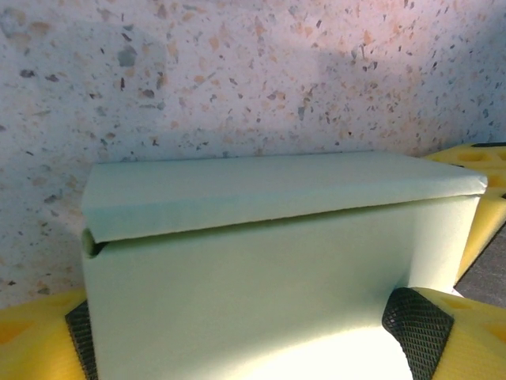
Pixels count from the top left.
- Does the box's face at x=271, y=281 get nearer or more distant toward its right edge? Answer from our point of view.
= more distant
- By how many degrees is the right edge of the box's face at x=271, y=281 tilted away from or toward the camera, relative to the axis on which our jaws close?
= away from the camera by 21 degrees
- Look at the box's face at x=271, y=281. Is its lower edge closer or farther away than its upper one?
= farther away
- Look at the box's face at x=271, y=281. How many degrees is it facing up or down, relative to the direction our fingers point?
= up by 6 degrees
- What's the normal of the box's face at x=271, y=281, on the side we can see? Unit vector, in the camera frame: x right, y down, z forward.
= (0.34, 0.34, -0.88)
